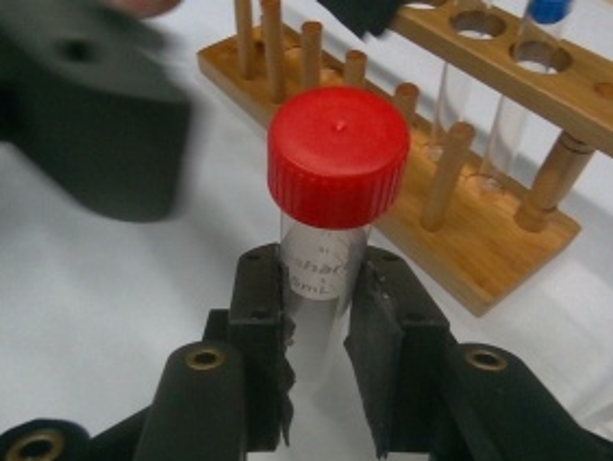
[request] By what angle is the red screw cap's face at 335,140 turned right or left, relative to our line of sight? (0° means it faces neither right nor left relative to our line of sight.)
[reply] right by 4°
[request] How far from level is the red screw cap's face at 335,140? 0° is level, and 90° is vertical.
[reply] 5°
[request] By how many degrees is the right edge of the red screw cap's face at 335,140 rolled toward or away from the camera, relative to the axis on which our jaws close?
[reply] toward the camera by 4°
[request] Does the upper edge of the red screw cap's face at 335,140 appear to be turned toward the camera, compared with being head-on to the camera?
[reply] no
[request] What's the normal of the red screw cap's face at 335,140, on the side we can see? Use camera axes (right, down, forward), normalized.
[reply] (0.00, -0.56, -0.83)
